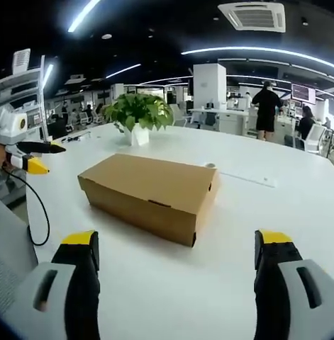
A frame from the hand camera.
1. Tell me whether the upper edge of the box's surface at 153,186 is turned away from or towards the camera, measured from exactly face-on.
Away.
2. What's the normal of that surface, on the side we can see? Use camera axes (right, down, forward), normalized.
(-0.06, -0.89, -0.46)
